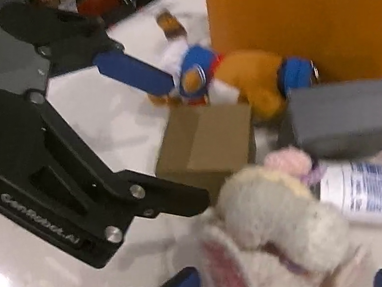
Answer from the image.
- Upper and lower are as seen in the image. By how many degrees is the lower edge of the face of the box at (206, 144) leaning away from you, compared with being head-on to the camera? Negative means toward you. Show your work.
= Normal (right, down, forward): (-0.18, -0.66, -0.72)
Result: -42
